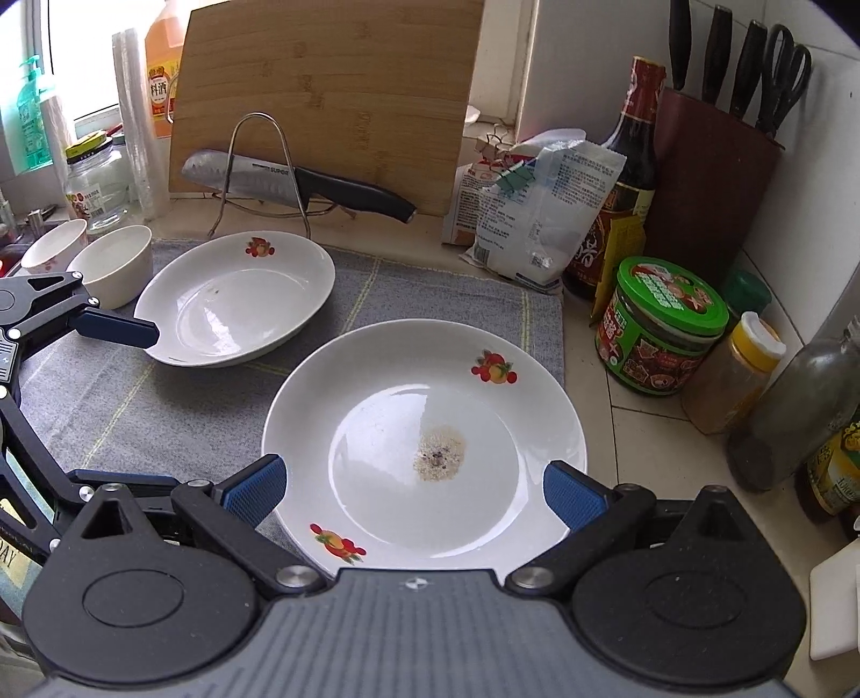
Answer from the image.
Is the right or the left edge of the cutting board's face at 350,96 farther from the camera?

The left edge

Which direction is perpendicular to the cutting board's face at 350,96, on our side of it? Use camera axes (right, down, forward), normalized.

x=-0.16, y=0.42, z=-0.90

